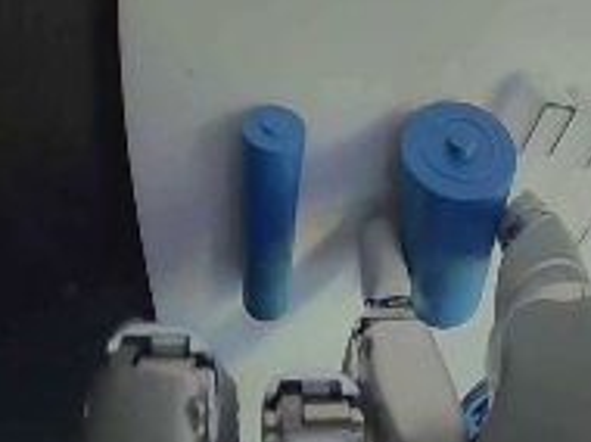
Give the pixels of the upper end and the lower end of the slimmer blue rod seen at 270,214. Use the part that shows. 277,109 and 267,319
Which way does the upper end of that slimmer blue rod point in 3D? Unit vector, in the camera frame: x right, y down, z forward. [0.08, -0.74, -0.66]
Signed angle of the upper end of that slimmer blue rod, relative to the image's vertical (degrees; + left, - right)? -3
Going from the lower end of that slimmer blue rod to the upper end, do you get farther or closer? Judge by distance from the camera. Closer.
